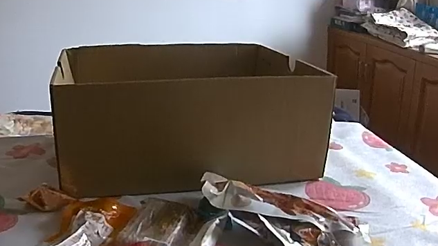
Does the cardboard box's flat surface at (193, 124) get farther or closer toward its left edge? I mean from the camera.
closer

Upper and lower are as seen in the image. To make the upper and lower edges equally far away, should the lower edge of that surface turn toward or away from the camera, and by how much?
turn it toward the camera by 21°

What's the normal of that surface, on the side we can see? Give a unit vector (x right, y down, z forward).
x=0.30, y=0.35, z=-0.89

